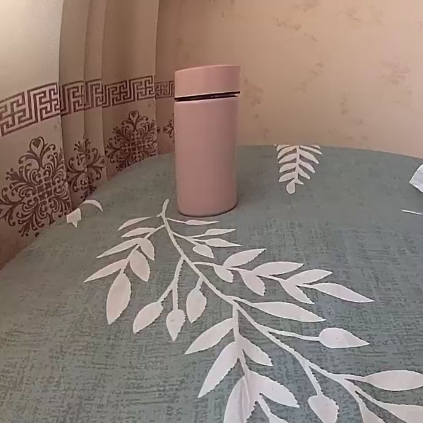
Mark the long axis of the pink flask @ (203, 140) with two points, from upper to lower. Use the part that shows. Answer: (204, 65) and (206, 216)
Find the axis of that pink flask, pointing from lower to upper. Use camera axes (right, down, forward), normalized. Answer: (-0.08, -0.93, -0.35)
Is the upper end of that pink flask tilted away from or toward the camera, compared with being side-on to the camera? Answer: toward
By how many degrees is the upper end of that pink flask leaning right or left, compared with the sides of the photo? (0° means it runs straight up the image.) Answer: 1 deg left
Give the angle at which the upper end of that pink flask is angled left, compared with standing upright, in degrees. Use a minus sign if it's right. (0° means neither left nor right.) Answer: 1
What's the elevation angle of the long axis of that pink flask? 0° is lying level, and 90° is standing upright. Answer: 88 deg
